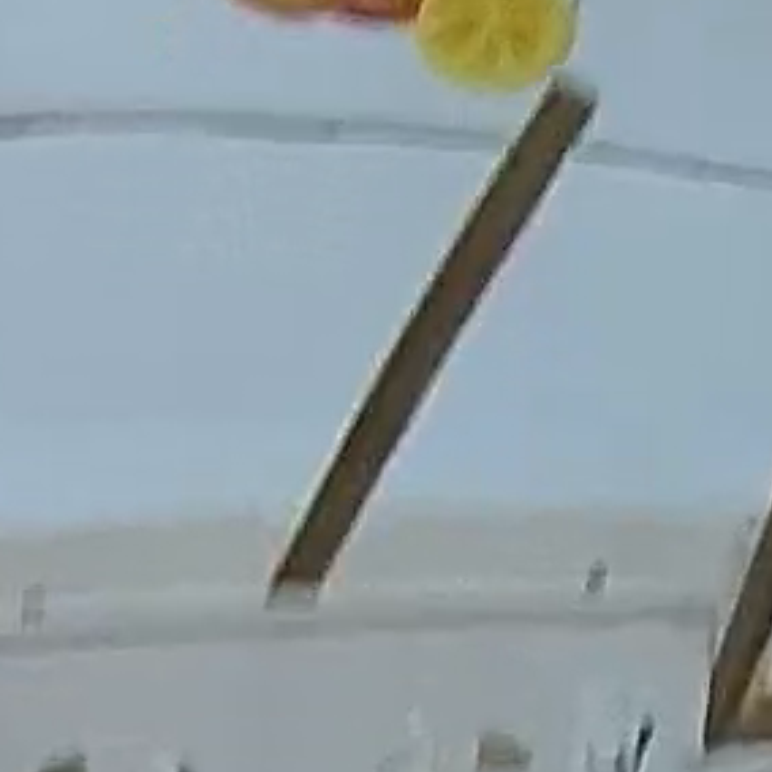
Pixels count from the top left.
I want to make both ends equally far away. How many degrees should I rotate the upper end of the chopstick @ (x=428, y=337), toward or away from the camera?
turn it away from the camera by 21°
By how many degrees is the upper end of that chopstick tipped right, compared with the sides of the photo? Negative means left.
30
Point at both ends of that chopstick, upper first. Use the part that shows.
(x=578, y=87) and (x=287, y=596)
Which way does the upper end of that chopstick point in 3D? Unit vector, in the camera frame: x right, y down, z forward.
(0.42, -0.82, -0.39)
